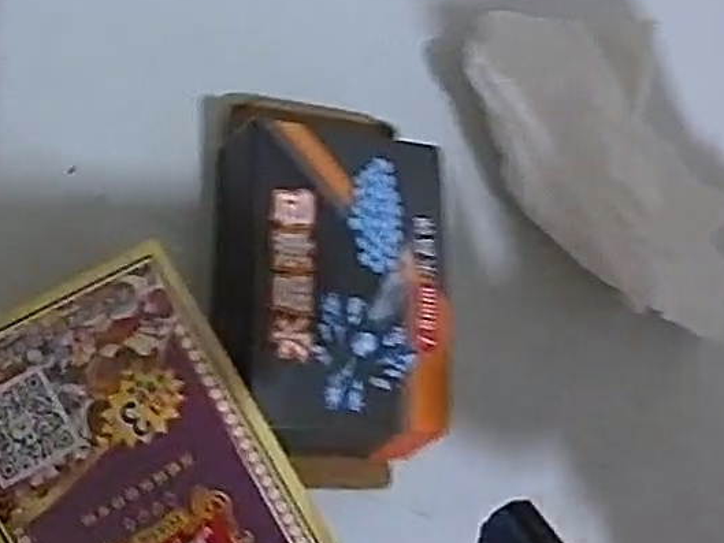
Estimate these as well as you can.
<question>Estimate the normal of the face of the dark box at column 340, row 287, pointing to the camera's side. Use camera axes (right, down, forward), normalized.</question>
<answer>[0.44, -0.18, -0.88]</answer>
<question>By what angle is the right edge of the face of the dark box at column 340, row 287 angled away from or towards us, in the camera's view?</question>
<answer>away from us by 25 deg</answer>
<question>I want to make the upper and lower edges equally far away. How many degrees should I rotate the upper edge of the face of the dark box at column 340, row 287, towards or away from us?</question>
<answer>turn it towards us by 10 deg</answer>
